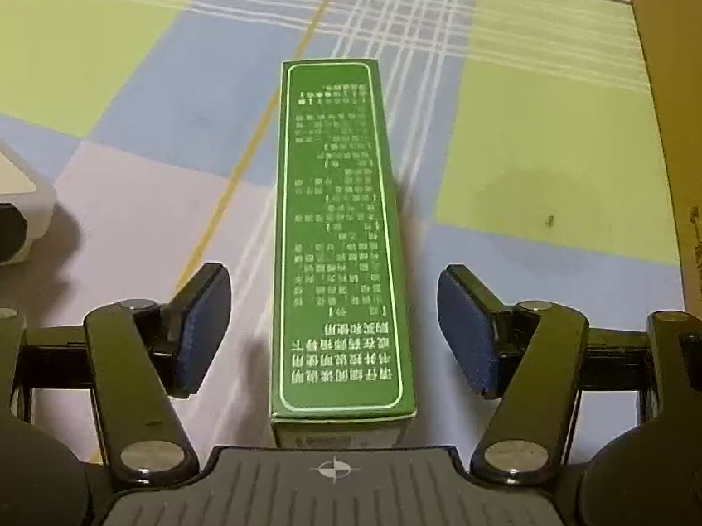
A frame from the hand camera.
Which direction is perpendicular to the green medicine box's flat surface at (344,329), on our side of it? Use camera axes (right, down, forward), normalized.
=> (0.00, -0.51, -0.86)
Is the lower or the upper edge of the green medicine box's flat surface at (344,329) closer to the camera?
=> Lower
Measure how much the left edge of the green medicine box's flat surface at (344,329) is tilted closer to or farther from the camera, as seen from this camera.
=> 1 deg farther
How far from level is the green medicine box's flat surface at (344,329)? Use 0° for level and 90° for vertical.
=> 1 deg
